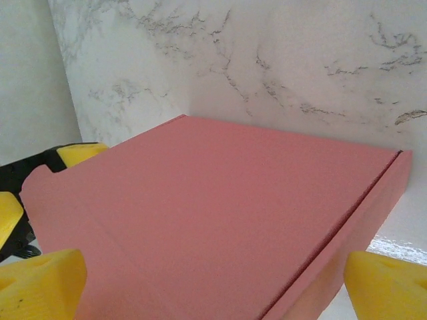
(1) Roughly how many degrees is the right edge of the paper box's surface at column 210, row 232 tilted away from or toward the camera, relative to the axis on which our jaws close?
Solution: Toward the camera by 12°.
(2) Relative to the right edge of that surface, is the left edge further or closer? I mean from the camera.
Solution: Further.
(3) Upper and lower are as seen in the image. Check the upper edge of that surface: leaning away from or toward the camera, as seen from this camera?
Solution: Away from the camera.
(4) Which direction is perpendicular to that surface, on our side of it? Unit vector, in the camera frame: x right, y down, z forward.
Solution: (-0.21, -0.86, -0.47)
